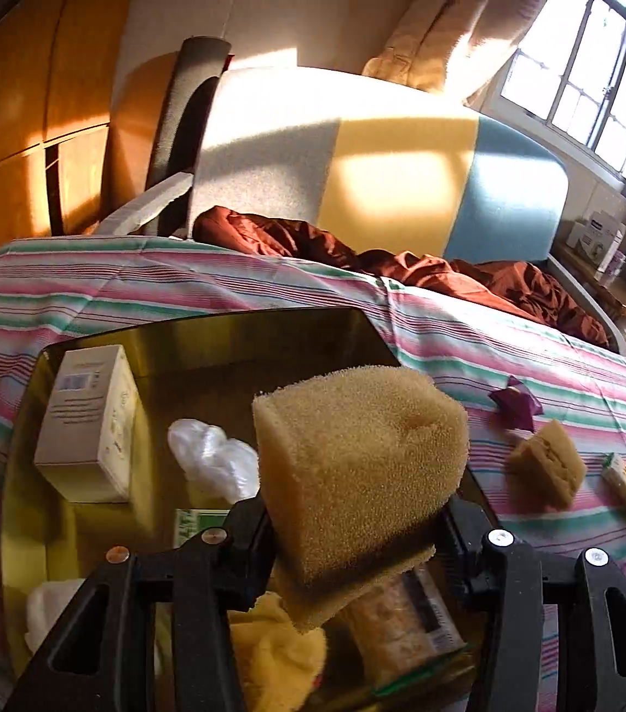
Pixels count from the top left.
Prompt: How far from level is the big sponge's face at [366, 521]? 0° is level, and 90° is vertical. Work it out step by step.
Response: Normal (right, down, forward): [0.29, 0.20, -0.94]
Up: [0.16, -0.71, -0.68]
Result: 57 degrees

